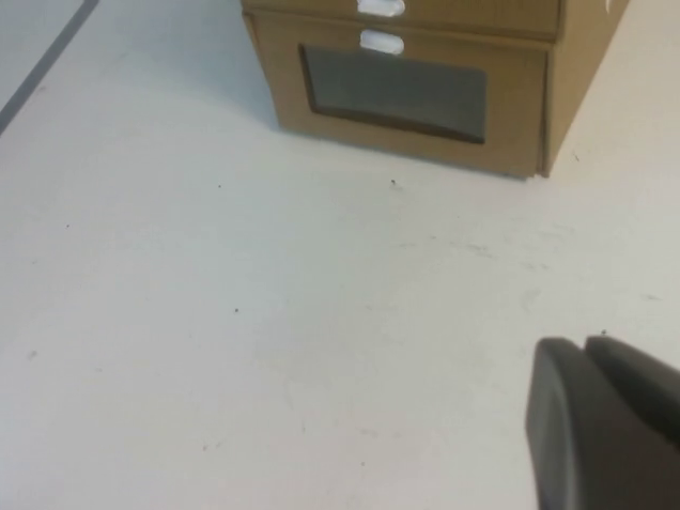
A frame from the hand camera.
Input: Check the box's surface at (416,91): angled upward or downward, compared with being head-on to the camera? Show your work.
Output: Normal (right, down, forward): (-0.48, 0.77, -0.42)
Result: Downward.
